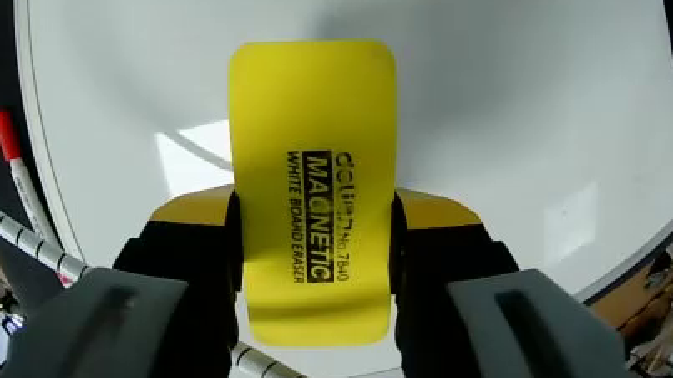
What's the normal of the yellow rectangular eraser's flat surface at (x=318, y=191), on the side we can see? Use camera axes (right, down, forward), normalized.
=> (0.07, 0.29, -0.95)
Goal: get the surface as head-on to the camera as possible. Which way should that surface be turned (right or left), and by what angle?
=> turn it left by 1°
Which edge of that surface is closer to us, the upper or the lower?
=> upper
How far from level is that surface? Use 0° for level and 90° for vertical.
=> 3°
